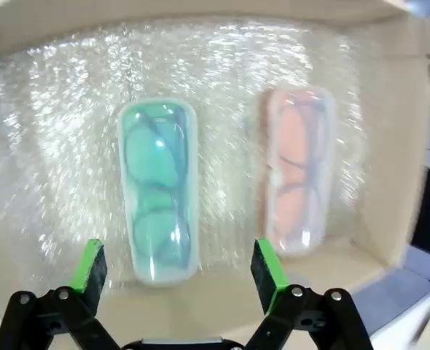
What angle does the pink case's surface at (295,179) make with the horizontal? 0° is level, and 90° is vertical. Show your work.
Normal (right, down, forward): [0.06, 0.28, -0.96]
Up: [0.24, 0.27, -0.94]
Result: 10°
